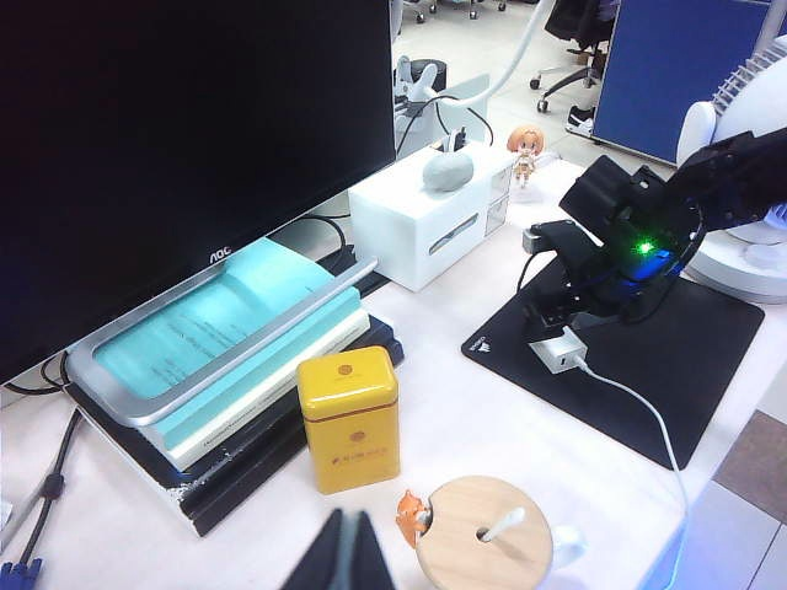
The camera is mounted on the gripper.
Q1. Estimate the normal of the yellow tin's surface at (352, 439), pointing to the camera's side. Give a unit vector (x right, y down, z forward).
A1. x=0.23, y=0.62, z=-0.75

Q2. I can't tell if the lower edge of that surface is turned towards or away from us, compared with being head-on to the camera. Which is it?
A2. away

